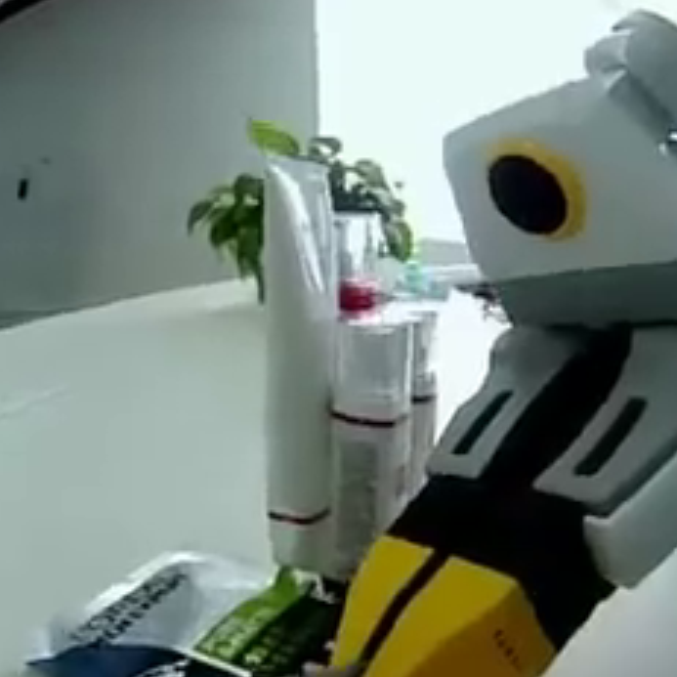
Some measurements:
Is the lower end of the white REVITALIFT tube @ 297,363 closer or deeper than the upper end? Deeper.
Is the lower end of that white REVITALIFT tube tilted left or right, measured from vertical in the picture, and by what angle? Right by 2 degrees.
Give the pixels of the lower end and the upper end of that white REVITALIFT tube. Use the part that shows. 302,570 and 289,158
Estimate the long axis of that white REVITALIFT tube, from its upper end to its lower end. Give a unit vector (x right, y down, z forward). (0.00, 0.98, 0.20)
